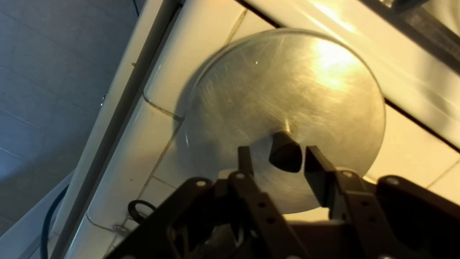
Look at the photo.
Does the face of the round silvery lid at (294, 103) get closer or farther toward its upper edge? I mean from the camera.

closer

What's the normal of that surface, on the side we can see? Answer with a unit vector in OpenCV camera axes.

(-0.02, 0.38, -0.92)

